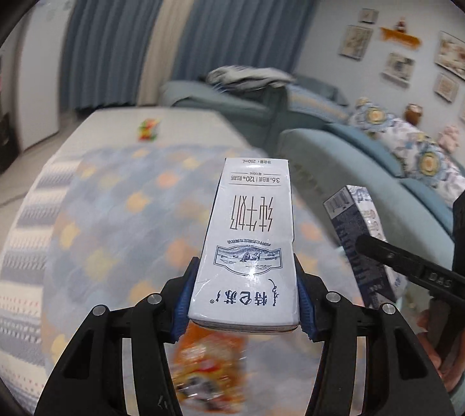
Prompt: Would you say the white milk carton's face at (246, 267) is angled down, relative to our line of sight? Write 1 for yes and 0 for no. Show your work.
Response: Normal (right, down, forward): x=-0.07, y=-0.69, z=-0.72
Result: 0

